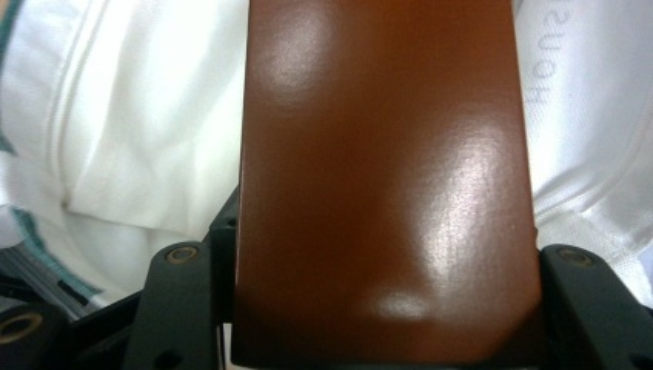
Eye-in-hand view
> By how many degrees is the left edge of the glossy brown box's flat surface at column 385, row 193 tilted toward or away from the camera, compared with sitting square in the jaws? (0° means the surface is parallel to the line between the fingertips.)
Away by 2°.
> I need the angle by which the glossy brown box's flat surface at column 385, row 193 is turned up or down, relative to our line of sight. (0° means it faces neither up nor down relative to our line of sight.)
Up by 8°.
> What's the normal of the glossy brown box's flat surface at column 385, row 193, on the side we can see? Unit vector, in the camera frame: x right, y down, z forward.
(-0.04, -0.17, -0.98)
